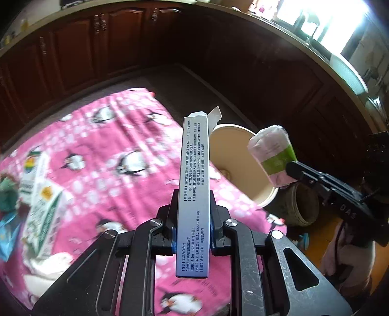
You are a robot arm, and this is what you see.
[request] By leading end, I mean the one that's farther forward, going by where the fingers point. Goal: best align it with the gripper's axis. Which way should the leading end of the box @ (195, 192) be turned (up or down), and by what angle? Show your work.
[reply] Ends: upper (196, 106); lower (192, 277)
Axis, lower to upper (right, down, forward): x=0.02, y=-0.88, z=0.47
Fingers: x=-0.02, y=-0.26, z=0.97
Result: Turn it 47 degrees down
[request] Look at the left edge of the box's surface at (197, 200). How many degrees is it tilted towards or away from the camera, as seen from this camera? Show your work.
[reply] Normal (right, down, forward): x=-0.09, y=-0.46, z=-0.88
Result: 5 degrees away
